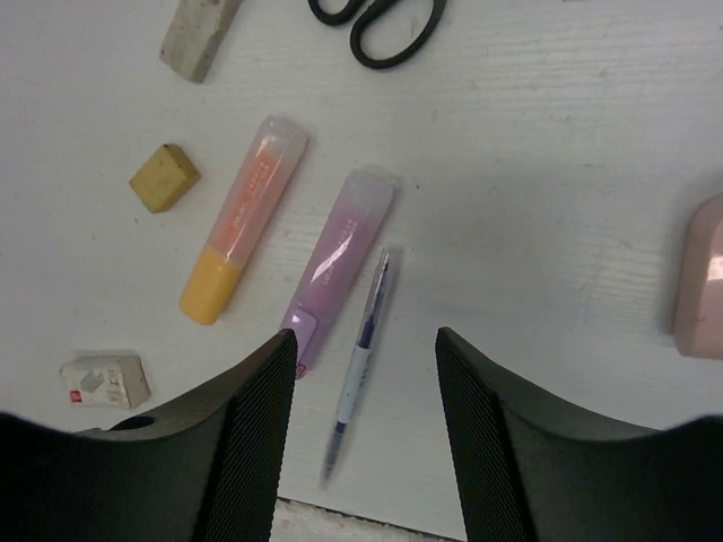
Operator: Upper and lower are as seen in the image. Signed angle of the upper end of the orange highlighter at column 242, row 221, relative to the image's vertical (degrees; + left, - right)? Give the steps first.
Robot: Ends: upper column 290, row 122; lower column 194, row 321
Result: -26
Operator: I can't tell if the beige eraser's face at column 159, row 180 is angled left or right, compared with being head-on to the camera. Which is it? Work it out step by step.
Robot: Normal (right, down, forward): x=-0.27, y=0.26, z=-0.93
Result: Left
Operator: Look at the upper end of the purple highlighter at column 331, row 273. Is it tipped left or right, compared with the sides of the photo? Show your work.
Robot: Ends: upper column 374, row 175; lower column 288, row 373
Result: Right
